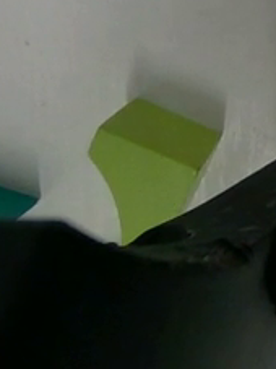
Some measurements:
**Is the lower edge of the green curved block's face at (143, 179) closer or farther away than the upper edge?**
farther away

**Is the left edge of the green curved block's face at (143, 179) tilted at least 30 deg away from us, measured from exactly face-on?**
no

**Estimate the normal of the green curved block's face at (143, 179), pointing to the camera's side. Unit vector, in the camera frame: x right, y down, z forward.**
[-0.30, 0.38, -0.88]

